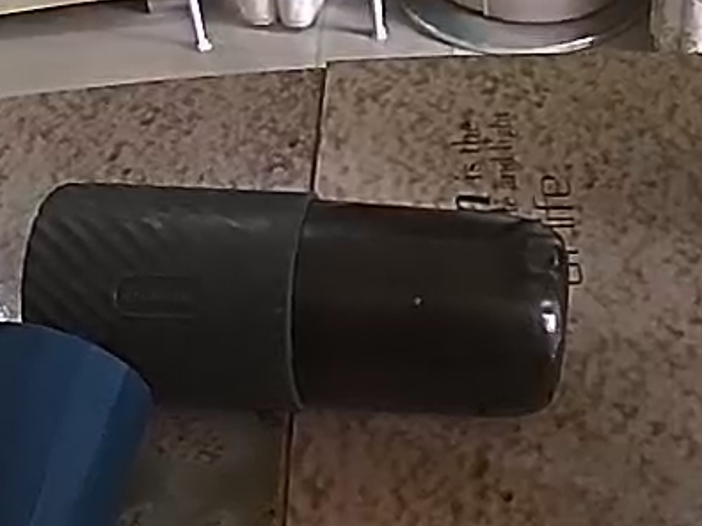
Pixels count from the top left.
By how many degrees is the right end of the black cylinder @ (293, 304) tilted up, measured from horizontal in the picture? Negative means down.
-8

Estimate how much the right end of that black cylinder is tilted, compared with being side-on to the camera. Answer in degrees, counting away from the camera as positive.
-7

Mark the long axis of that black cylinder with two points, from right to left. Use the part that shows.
(564, 342) and (23, 268)

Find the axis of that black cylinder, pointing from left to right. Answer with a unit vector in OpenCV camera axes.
[0.99, 0.14, -0.06]

